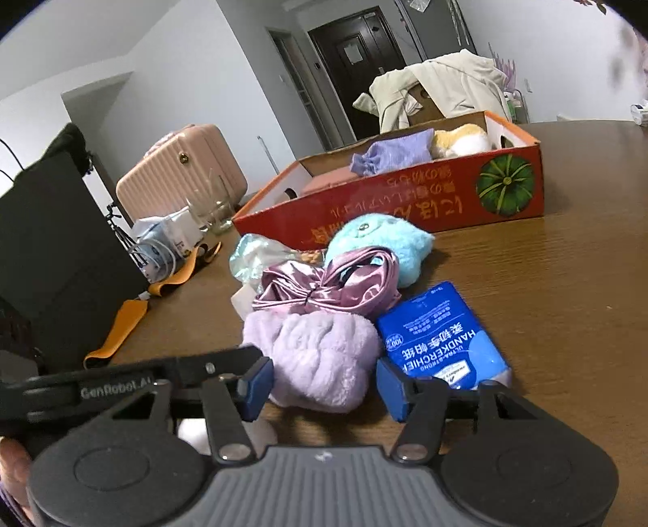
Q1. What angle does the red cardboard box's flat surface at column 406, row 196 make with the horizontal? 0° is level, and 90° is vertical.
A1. 88°.

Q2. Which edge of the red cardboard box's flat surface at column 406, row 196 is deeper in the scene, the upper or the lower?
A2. Lower.

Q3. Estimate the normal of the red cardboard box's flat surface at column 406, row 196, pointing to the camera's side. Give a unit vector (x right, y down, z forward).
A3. x=-0.25, y=0.61, z=-0.75

